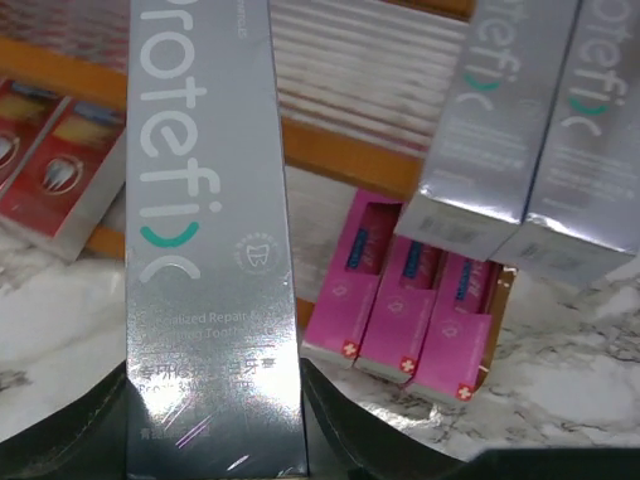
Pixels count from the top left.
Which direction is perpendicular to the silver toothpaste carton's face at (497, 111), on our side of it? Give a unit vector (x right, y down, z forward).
(0.07, -0.44, -0.89)

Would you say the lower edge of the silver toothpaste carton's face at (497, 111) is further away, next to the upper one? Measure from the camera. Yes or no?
no

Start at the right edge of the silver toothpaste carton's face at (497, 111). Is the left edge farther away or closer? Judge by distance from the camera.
closer

